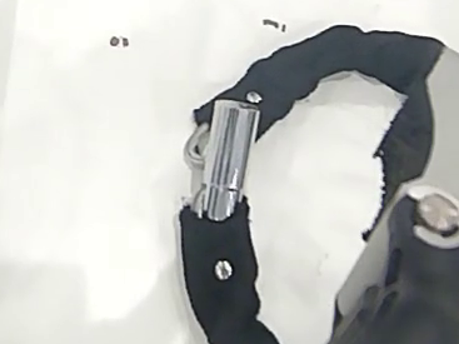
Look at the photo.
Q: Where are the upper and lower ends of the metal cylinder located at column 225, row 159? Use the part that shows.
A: column 238, row 100 and column 213, row 220
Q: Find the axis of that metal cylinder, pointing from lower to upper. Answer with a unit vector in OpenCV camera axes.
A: [0.22, -0.97, -0.09]
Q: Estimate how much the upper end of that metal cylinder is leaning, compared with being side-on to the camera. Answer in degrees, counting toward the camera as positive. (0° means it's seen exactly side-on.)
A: 4
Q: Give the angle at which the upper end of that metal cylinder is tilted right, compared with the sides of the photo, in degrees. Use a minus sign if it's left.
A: 12
